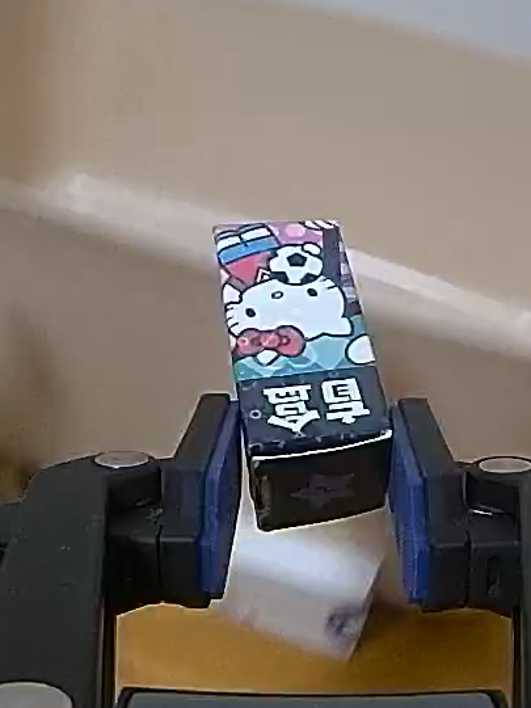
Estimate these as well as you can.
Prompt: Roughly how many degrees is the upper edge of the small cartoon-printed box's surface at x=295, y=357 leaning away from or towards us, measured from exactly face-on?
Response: Away from us by 39°.

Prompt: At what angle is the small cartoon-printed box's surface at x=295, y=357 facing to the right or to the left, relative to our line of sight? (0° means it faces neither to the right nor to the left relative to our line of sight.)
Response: To the left by 6°.

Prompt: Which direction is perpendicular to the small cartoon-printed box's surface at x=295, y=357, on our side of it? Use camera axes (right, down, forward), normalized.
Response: (-0.10, -0.63, -0.77)

